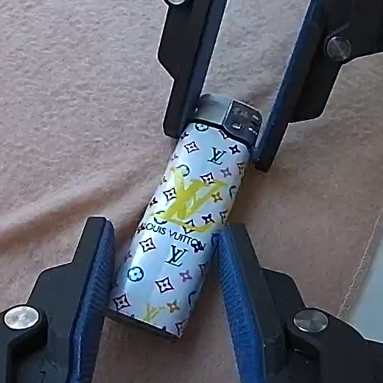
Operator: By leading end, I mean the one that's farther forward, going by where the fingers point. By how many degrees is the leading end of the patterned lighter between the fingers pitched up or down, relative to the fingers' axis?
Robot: Up by 38°
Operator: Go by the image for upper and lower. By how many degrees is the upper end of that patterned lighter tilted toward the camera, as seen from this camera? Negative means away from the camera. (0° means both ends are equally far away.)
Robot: -26
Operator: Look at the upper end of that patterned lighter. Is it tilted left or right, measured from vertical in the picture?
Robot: Right
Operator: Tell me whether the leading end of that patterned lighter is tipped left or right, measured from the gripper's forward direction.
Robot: Right
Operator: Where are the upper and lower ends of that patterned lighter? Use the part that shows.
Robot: 234,99 and 137,328
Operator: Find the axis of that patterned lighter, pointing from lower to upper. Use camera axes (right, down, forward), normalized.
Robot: [0.35, -0.82, 0.45]
